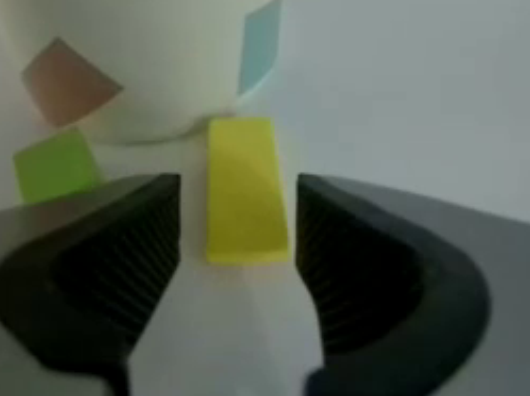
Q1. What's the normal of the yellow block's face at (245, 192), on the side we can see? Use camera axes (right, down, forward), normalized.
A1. x=0.01, y=-0.41, z=-0.91

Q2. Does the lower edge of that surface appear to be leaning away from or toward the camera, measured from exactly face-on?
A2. toward

